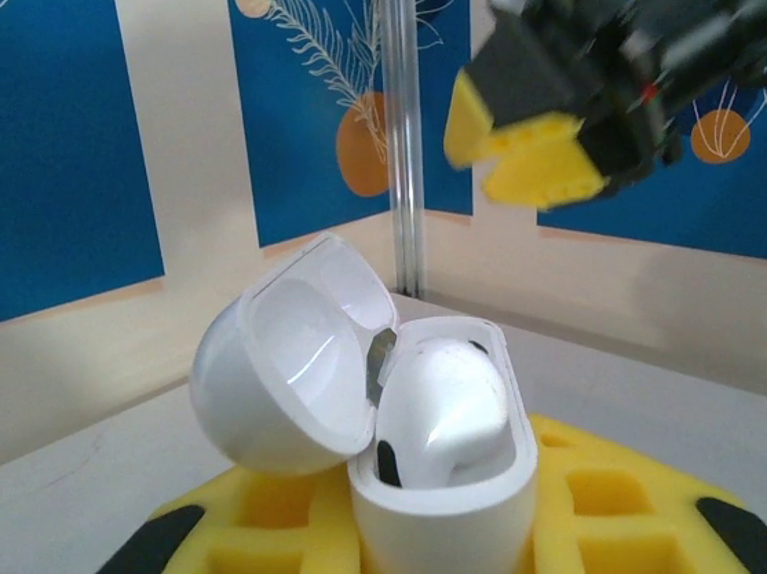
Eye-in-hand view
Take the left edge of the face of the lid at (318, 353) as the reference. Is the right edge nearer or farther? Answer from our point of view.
Farther
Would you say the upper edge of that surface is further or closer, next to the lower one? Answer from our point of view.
Further
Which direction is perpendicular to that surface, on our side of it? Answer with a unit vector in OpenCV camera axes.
x=0.67, y=-0.67, z=-0.33
